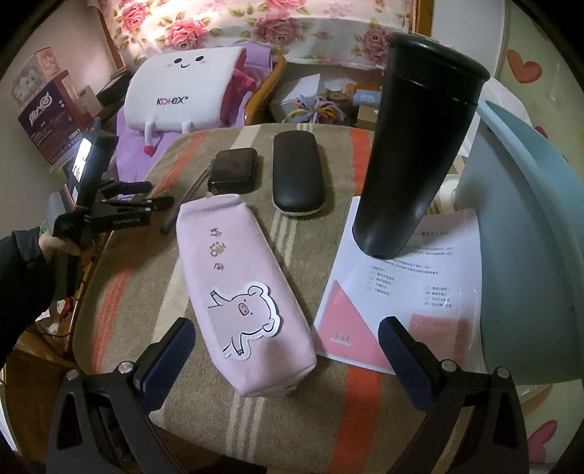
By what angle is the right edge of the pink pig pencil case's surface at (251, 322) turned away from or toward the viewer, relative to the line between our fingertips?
away from the viewer by 5°
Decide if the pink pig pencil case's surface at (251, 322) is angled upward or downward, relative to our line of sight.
upward
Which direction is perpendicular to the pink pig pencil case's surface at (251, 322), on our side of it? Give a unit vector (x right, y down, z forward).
x=0.10, y=-0.62, z=-0.78
